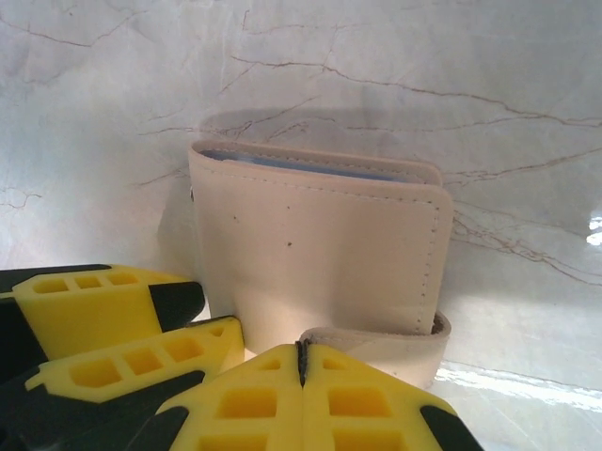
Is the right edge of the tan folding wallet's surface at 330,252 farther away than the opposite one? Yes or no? no
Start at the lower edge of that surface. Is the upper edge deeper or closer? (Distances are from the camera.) closer
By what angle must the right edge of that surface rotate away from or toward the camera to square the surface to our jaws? turn it away from the camera by 29 degrees
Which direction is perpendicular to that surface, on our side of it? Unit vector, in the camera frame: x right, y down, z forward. (-0.47, 0.38, -0.79)
